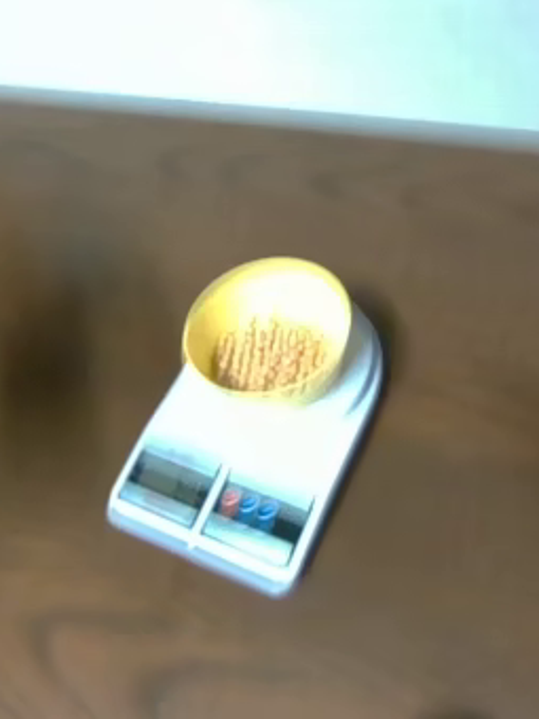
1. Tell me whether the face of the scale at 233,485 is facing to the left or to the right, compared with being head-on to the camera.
left
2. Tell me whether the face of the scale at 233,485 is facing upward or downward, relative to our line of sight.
up
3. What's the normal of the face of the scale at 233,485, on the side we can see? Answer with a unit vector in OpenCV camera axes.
(-0.27, -0.51, -0.82)
